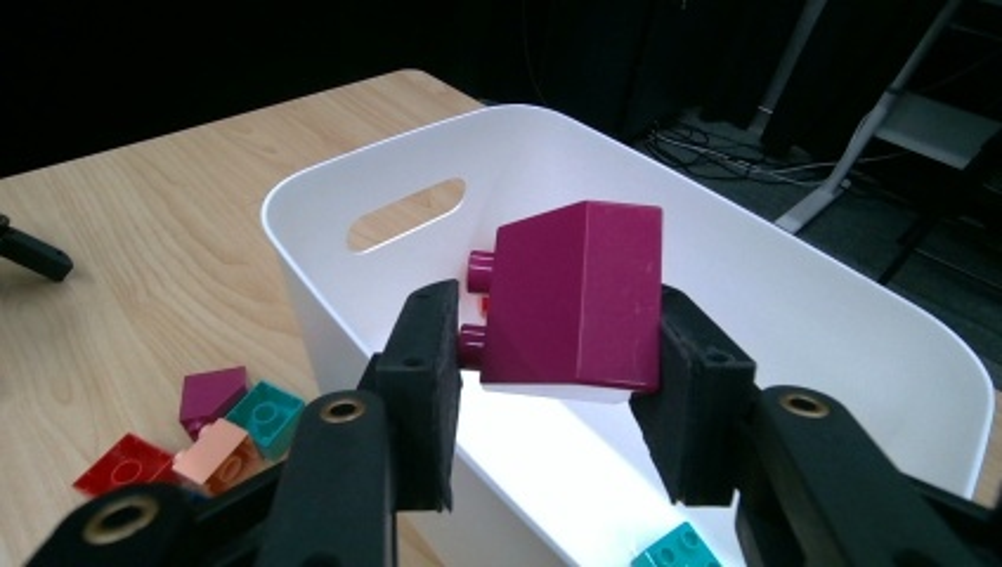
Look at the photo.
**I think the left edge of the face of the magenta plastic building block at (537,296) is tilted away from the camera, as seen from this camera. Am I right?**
Yes

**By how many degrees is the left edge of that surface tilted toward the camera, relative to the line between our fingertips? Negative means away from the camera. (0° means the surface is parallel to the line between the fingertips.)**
-38

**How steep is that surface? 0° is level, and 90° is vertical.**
49 degrees

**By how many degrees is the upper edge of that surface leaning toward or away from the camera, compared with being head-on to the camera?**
17 degrees away

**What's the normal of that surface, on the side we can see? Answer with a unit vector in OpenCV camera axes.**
x=-0.60, y=-0.26, z=-0.75

